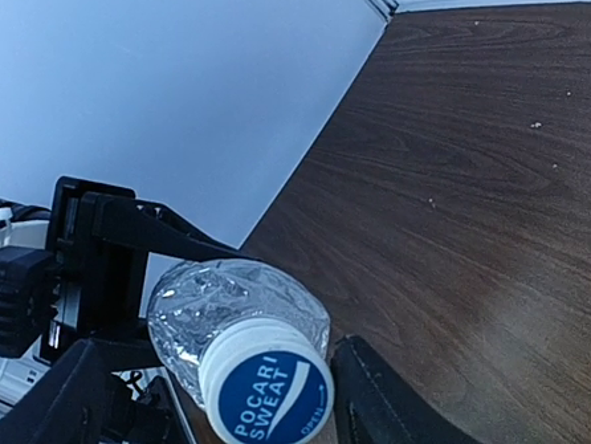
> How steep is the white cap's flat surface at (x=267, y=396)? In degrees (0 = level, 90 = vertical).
63°.
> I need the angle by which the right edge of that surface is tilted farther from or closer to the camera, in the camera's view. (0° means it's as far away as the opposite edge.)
6° farther from the camera.
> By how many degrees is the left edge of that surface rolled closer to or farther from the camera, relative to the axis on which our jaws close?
0°.
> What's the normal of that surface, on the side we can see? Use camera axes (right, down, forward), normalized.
(0.16, 0.02, -0.99)
